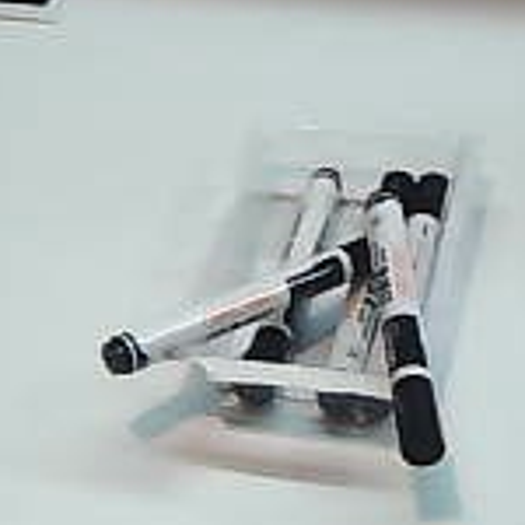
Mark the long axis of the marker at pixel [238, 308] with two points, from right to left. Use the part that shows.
[372, 250] and [106, 366]
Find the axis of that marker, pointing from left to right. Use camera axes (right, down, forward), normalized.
(0.77, -0.33, 0.54)
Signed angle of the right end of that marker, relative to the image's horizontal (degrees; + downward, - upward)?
-23
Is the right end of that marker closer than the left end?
No
